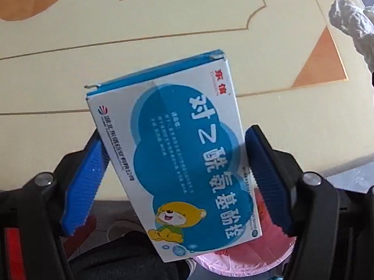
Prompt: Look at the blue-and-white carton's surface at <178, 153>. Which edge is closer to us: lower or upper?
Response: upper

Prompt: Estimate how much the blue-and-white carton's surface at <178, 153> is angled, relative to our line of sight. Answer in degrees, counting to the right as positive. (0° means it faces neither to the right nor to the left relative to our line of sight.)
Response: 2

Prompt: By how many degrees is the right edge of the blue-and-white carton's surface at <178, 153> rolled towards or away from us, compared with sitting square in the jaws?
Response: away by 2°

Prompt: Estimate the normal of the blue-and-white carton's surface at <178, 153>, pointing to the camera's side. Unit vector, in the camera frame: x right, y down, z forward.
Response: [0.07, 0.42, -0.91]

